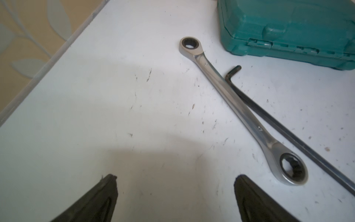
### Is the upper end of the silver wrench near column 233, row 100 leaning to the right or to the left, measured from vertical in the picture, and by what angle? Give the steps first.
Ends: upper column 182, row 37; lower column 301, row 185
Result: 39° left

